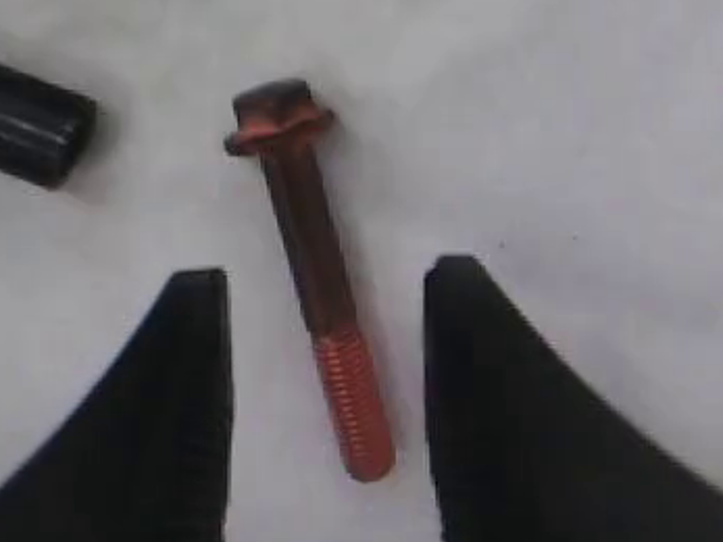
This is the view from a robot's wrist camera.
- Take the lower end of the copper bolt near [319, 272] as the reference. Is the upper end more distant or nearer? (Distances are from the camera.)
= Nearer
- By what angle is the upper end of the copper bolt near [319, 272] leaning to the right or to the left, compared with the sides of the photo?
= Left by 16°
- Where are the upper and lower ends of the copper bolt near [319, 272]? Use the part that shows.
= [266, 85] and [376, 480]
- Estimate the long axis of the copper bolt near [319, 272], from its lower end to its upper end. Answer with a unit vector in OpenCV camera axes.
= x=-0.26, y=-0.92, z=-0.30
